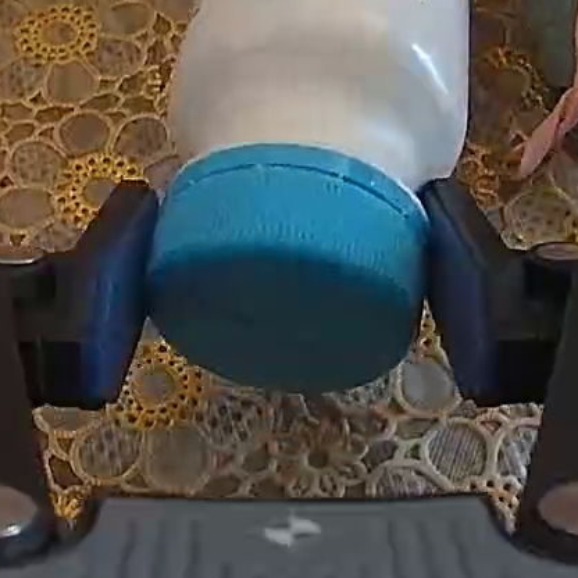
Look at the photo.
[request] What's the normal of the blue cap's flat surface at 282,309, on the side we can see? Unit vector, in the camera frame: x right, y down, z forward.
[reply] x=-0.09, y=0.73, z=-0.68
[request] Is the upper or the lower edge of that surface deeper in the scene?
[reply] The lower edge
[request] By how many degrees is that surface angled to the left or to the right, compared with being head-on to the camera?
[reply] 8° to the left
